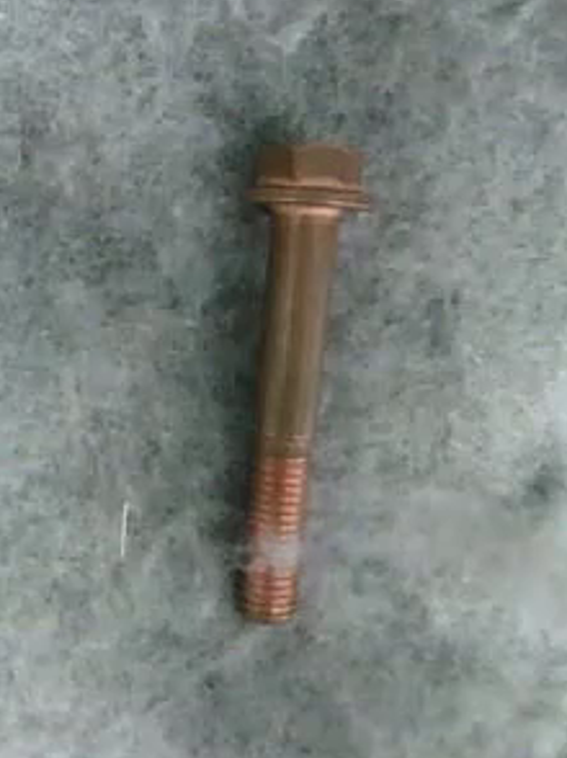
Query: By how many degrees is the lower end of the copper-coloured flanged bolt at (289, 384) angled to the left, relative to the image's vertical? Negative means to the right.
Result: 6
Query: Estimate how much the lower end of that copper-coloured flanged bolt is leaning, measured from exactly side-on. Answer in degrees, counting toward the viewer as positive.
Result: -7
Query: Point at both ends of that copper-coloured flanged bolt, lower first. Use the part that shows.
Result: (266, 623) and (313, 144)
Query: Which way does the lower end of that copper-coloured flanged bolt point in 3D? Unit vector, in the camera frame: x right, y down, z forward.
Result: x=-0.10, y=0.99, z=0.11
